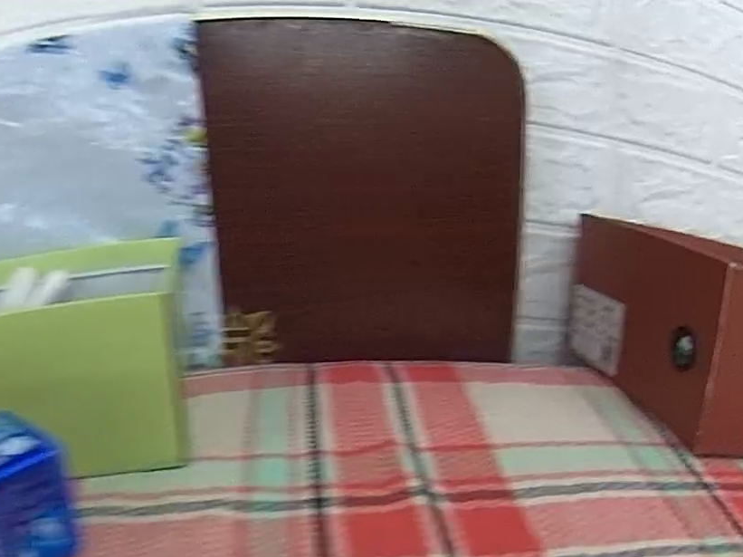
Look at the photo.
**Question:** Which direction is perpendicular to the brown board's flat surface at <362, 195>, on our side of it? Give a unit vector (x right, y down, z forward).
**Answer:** (0.16, 0.16, -0.97)

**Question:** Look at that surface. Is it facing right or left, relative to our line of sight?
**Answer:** right

